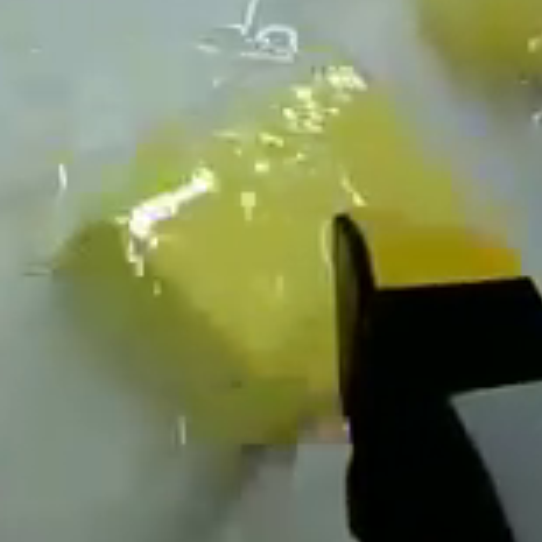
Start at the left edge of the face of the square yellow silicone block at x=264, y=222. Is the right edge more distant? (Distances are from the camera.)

yep

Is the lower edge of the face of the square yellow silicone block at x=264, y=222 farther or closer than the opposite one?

closer

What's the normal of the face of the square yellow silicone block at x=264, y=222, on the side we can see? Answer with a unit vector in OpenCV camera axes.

(0.47, -0.31, -0.83)

